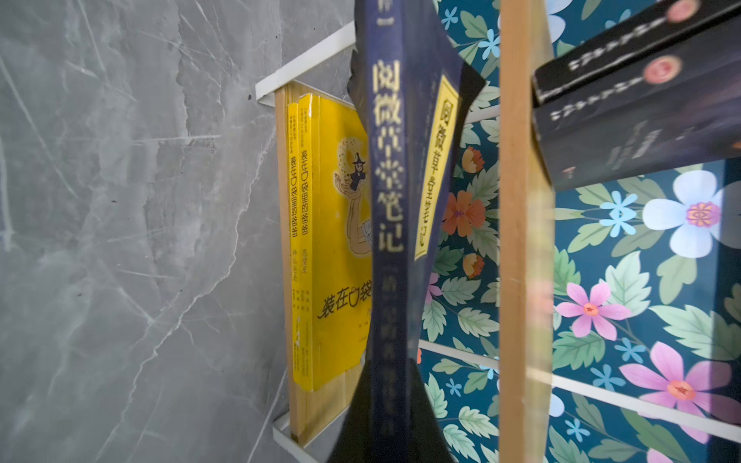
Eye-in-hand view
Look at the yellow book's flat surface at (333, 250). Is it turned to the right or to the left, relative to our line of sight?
right
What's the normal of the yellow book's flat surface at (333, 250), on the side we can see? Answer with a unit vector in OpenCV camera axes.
x=0.76, y=0.04, z=-0.65
